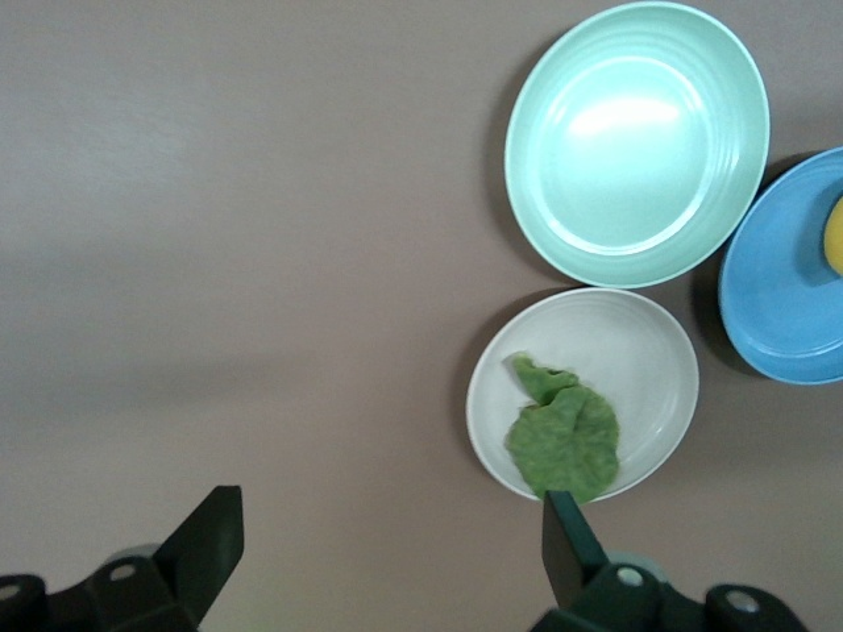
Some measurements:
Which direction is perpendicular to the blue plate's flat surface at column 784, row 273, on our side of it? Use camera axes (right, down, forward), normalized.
x=0.11, y=0.27, z=-0.96
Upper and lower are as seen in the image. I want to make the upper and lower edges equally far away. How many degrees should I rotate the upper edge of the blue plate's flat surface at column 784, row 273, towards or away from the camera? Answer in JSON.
{"turn": "away", "degrees": 16}
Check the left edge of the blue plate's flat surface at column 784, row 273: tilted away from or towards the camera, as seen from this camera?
Towards.
